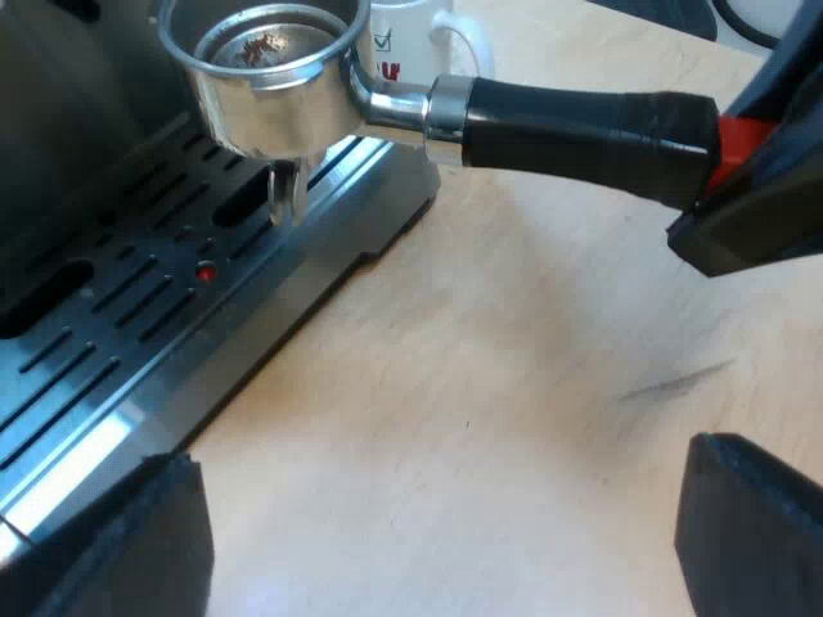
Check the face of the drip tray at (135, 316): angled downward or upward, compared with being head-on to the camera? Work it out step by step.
Normal (right, down, forward): (0.00, -0.62, -0.79)
Result: Up.
